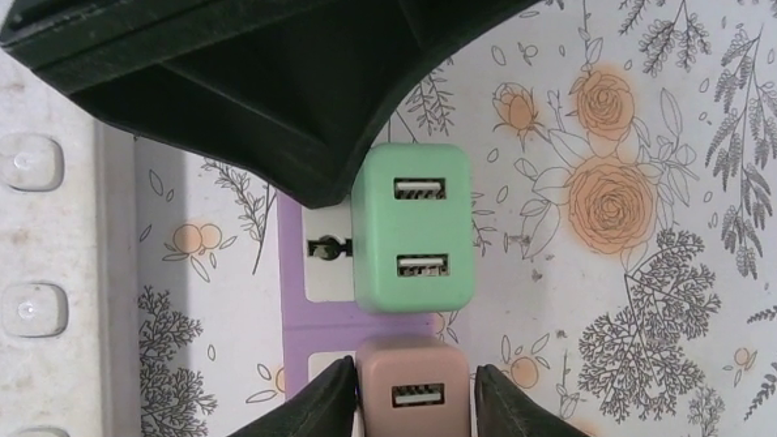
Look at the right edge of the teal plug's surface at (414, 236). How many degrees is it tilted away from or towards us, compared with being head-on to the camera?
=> Away by 11 deg
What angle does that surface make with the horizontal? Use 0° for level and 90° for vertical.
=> 2 deg
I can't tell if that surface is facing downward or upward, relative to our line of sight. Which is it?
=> Up
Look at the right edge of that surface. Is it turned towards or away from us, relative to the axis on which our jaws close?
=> Away
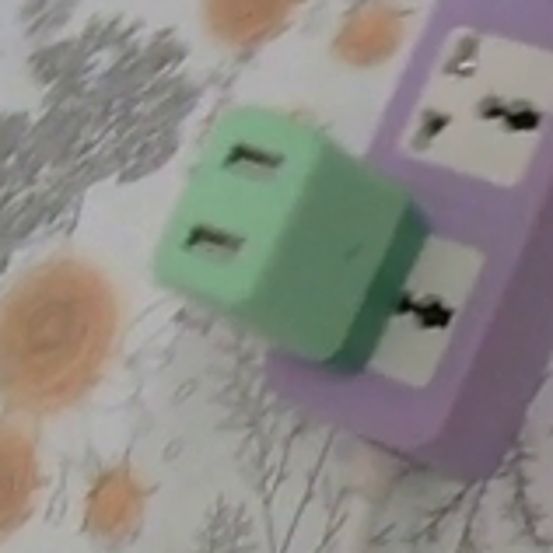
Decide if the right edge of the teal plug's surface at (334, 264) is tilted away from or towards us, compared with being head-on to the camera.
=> Away
